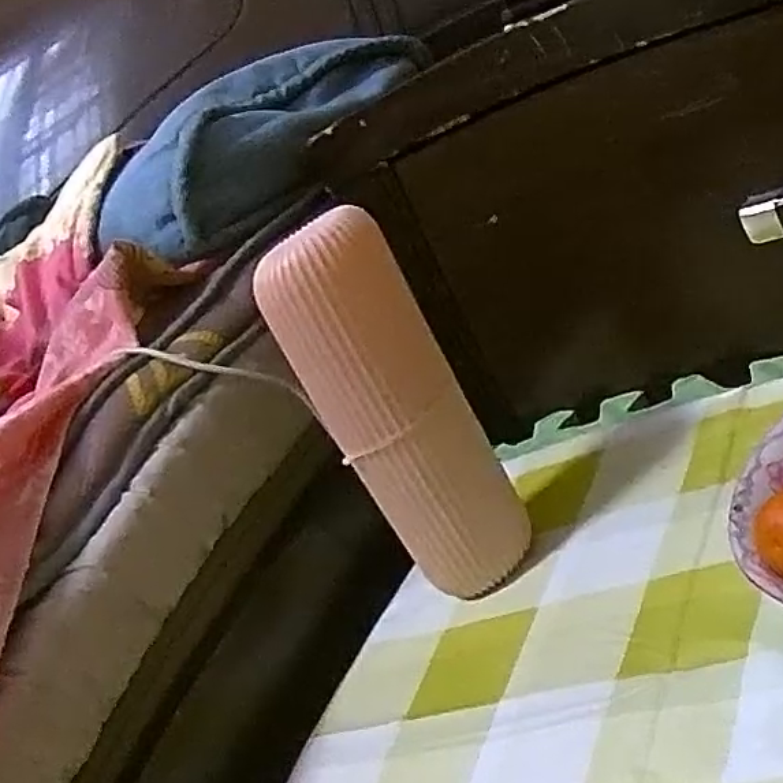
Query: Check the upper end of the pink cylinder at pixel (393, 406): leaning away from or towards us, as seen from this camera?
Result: Towards.
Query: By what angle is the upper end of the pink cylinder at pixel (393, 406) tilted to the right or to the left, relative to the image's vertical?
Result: Left by 28 degrees.
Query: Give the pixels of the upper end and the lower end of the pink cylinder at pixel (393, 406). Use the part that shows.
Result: (303, 225) and (495, 585)
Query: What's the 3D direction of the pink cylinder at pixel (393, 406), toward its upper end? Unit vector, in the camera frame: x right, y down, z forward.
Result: (-0.49, -0.82, -0.30)
